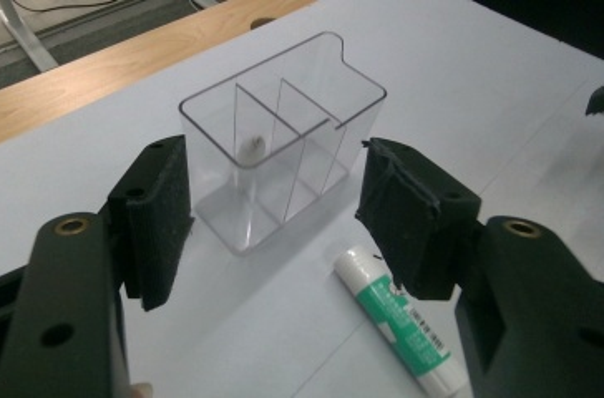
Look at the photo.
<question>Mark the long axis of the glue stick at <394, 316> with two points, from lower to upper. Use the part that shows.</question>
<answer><452, 393> and <346, 251></answer>
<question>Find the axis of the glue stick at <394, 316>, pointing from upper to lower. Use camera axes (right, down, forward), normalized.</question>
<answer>x=0.55, y=0.74, z=-0.39</answer>
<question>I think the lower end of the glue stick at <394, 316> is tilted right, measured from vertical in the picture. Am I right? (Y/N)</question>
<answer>Y</answer>
